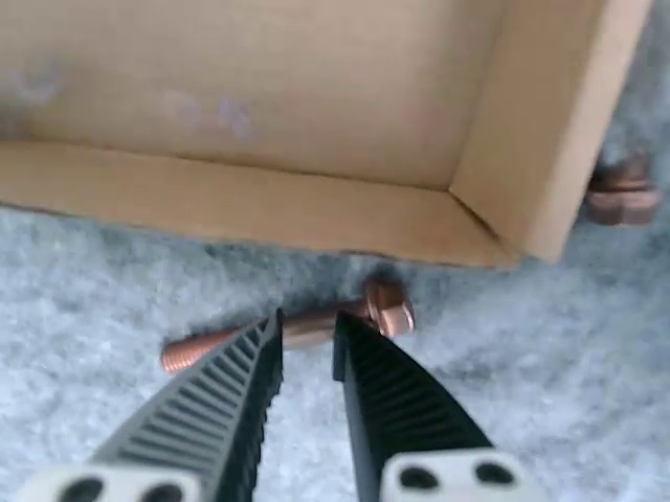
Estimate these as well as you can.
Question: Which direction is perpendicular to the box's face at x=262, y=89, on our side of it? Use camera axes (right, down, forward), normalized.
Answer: [-0.02, 0.39, -0.92]

